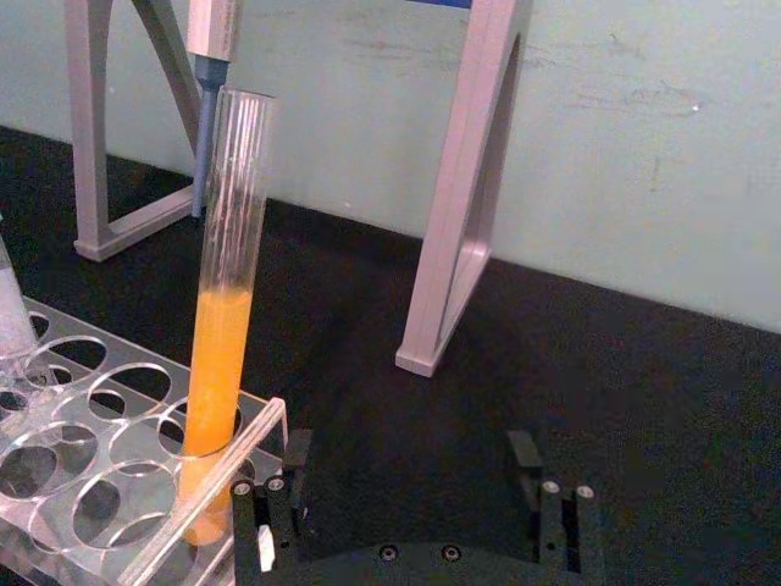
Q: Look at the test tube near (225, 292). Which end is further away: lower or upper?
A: The lower end.
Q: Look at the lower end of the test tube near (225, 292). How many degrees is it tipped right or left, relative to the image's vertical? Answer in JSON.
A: {"direction": "left", "degrees": 6}
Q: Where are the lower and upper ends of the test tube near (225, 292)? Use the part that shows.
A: (204, 497) and (247, 92)
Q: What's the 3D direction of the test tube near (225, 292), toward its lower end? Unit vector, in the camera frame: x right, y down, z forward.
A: x=-0.23, y=0.90, z=0.38
